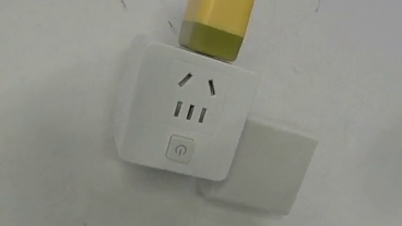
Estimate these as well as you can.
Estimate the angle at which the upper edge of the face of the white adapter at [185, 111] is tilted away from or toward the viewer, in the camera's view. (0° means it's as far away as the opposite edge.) Toward the viewer by 11°
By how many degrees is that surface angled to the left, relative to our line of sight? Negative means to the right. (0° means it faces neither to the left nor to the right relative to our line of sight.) -11
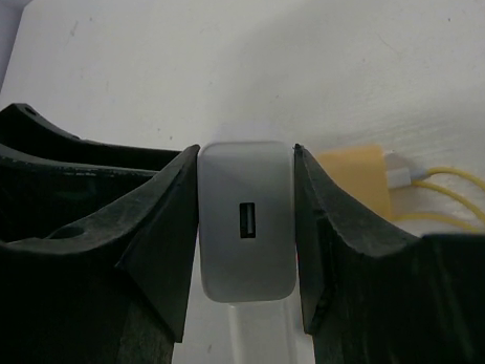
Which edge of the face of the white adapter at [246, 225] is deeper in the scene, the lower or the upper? The lower edge
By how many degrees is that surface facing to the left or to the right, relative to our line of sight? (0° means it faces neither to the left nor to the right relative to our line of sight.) To the left by 1°
